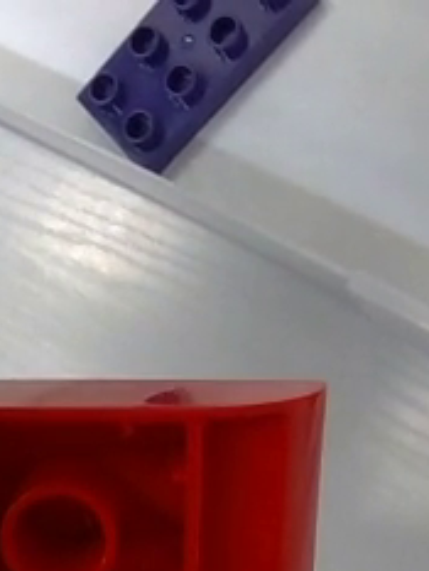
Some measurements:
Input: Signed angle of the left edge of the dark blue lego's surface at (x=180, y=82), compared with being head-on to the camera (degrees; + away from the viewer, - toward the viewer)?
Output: 18
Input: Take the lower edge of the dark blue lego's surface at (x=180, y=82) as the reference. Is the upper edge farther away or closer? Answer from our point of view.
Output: Farther away.
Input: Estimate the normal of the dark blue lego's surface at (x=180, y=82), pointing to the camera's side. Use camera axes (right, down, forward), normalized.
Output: (-0.25, -0.17, -0.95)
